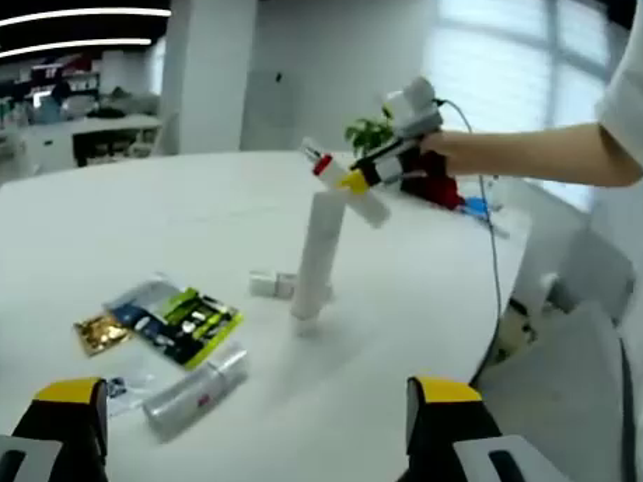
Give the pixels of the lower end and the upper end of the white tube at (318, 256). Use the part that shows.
(304, 320) and (330, 191)
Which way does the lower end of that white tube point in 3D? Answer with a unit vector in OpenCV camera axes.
[-0.18, 0.89, 0.42]
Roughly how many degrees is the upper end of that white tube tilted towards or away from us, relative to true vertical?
1 degree away
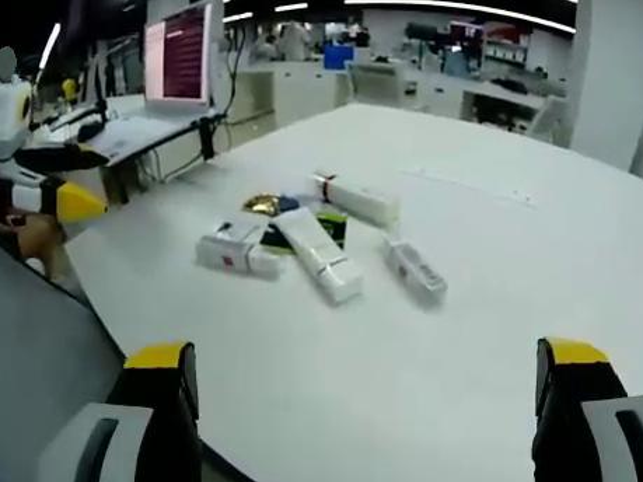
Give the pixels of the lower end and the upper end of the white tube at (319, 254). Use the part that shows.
(353, 297) and (286, 209)
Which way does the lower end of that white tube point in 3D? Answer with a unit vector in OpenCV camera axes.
[0.41, 0.49, -0.77]
